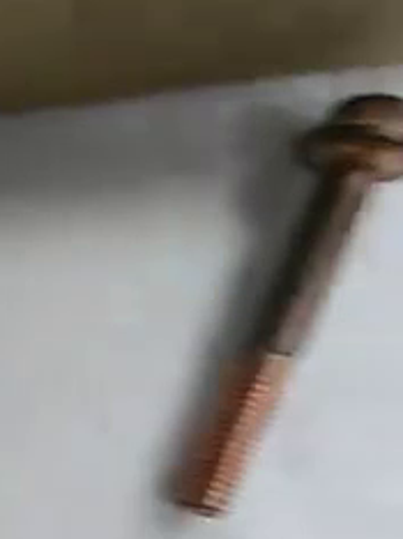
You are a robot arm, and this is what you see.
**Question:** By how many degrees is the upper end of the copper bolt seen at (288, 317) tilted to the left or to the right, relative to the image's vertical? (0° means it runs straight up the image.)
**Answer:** to the right by 24 degrees

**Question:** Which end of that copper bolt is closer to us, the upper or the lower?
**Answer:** the lower end

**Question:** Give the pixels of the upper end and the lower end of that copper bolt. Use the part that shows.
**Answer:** (385, 95) and (197, 513)

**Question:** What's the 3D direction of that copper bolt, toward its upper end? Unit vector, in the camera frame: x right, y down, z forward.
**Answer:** [0.33, -0.89, 0.31]

